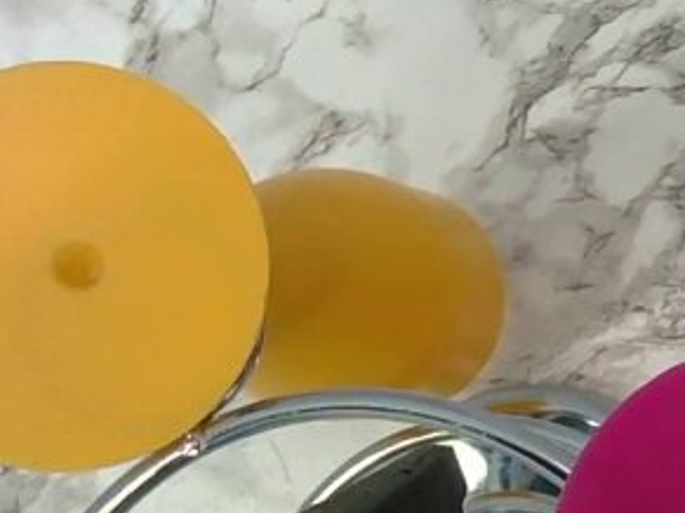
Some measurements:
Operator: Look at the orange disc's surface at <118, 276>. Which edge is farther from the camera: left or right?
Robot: left
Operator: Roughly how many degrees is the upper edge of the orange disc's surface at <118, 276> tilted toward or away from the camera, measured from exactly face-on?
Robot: away by 4 degrees
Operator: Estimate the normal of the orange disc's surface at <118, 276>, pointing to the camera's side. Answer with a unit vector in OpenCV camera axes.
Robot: (-0.38, -0.09, -0.92)
